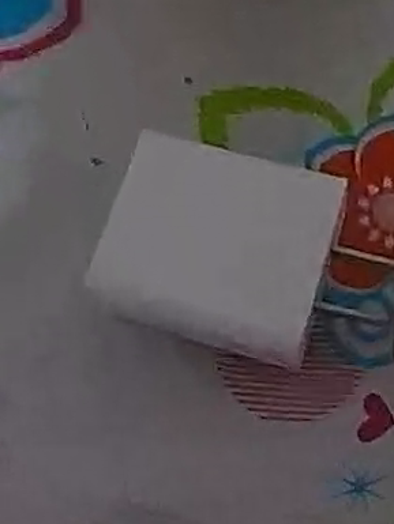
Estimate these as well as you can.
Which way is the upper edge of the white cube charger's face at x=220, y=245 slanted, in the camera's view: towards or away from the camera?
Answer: away
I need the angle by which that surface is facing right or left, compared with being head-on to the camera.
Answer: 7° left
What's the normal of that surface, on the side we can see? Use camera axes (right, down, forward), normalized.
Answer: [-0.14, -0.25, -0.96]
